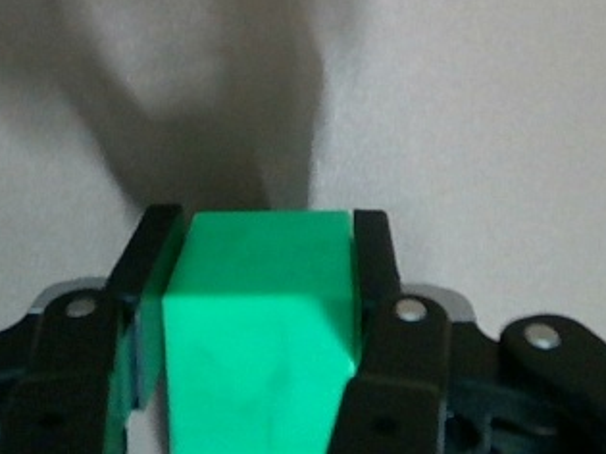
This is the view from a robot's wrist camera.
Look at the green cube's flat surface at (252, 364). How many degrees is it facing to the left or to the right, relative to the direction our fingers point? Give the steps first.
Normal (right, down, forward): [-0.03, 0.45, -0.89]
Fingers: [0.02, -0.37, 0.93]
Result: Left by 1 degree
